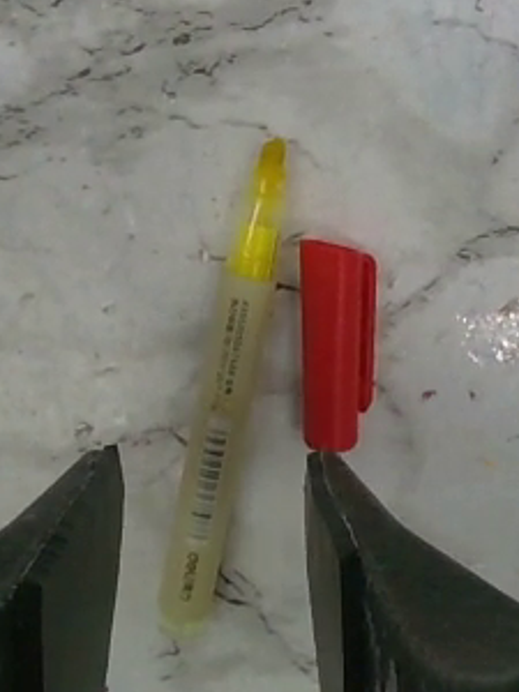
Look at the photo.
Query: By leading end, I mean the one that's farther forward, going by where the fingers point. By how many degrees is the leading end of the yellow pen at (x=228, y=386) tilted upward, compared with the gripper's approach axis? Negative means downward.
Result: 57
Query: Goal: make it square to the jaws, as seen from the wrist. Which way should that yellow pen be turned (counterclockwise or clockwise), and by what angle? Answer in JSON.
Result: {"turn": "CCW", "degrees": 14}
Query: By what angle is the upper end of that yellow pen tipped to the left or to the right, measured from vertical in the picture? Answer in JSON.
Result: {"direction": "right", "degrees": 11}
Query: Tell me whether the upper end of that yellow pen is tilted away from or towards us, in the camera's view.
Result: Towards.
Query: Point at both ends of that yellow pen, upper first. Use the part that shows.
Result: (x=276, y=138) and (x=179, y=638)
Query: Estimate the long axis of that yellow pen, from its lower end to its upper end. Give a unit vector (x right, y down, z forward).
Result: x=0.19, y=-0.94, z=-0.27
